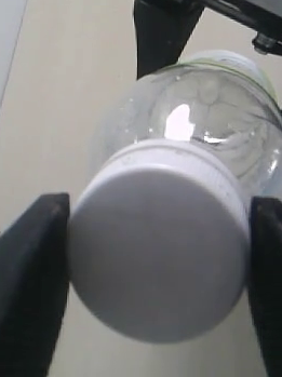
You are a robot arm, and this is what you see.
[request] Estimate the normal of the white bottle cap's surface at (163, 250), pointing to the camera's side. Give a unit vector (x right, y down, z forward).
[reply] [-0.16, 0.32, -0.93]
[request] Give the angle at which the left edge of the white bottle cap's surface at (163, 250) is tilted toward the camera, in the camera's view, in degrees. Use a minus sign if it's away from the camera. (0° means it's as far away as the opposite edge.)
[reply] -8
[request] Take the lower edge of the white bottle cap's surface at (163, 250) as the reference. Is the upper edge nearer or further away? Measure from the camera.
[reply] nearer
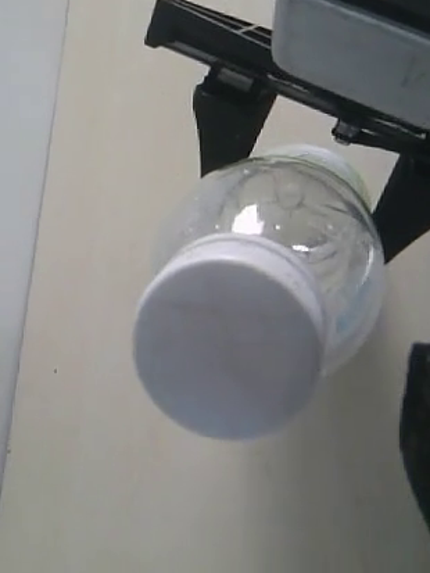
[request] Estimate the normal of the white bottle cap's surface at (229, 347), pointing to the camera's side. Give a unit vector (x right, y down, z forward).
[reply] [-0.21, 0.26, -0.94]
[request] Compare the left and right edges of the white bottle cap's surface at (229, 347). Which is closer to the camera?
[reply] right
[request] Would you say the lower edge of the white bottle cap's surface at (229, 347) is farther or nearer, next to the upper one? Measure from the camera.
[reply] farther
